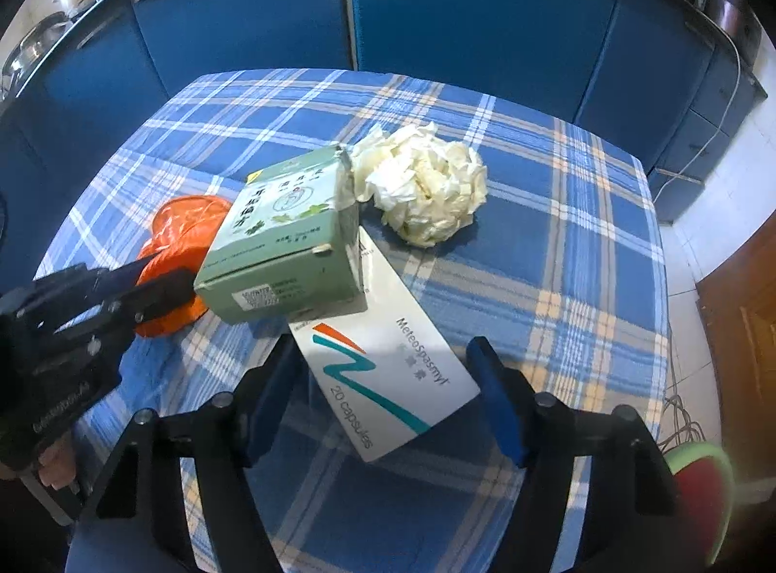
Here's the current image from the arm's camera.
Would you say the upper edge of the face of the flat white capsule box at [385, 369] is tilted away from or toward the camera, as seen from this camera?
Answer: Away
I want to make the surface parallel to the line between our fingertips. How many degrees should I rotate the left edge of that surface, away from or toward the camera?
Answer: Turn it 2 degrees toward the camera
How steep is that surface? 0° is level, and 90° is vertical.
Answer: 4 degrees
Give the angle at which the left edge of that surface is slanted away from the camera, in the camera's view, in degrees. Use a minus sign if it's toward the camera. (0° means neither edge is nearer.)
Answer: 2
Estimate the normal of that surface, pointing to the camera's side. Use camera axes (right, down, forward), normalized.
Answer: x=-0.02, y=-0.48, z=-0.87
